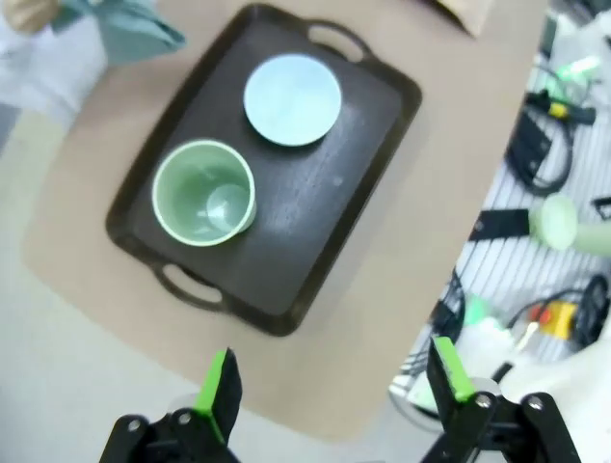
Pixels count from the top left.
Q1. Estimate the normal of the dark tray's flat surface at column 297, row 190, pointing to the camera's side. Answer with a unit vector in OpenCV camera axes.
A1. [0.06, -0.02, -1.00]

